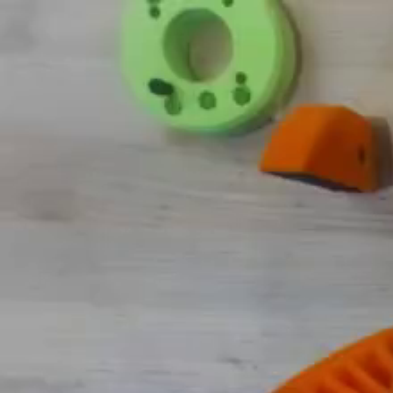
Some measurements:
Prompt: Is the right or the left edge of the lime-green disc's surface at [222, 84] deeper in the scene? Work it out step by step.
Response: Normal (right, down, forward): [-0.55, -0.06, -0.84]
Result: Left

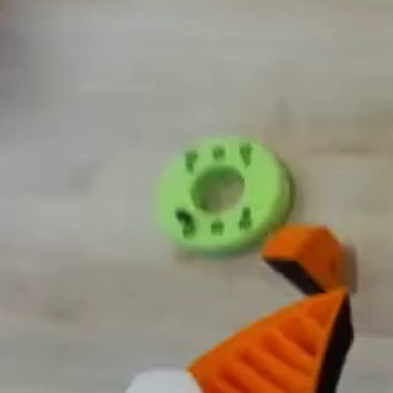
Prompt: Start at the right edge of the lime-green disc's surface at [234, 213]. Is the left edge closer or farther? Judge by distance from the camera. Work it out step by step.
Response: Normal (right, down, forward): [-0.43, -0.42, -0.80]
Result: Farther

